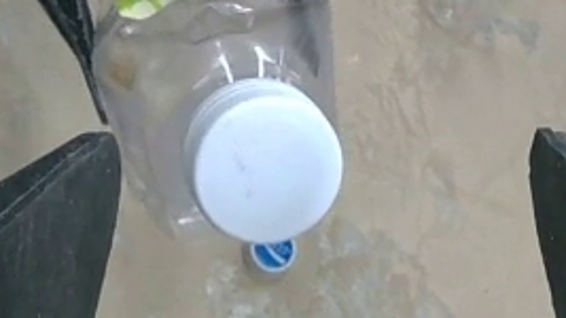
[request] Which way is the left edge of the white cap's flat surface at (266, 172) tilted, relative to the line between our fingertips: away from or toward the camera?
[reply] Toward
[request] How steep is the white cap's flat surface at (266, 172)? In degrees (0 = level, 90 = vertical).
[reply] 34°
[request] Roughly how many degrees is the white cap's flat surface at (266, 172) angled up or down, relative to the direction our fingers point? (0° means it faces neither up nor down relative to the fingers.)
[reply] Up by 43°
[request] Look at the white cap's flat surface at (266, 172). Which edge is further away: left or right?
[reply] Right
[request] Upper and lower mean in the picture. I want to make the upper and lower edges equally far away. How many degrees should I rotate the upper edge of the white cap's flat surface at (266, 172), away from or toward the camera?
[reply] Turn it away from the camera by 15°
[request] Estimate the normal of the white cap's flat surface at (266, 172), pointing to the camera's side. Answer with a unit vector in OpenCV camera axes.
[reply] [0.21, 0.24, -0.95]
